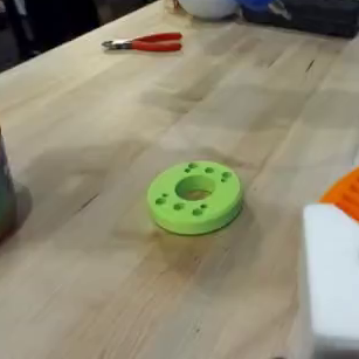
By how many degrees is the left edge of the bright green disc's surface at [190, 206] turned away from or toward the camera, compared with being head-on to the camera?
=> away from the camera by 10°
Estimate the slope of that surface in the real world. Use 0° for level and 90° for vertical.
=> 1°
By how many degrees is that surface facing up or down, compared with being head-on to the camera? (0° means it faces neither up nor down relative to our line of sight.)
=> up by 47°
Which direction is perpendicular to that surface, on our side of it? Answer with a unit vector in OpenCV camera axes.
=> (-0.13, -0.77, -0.63)
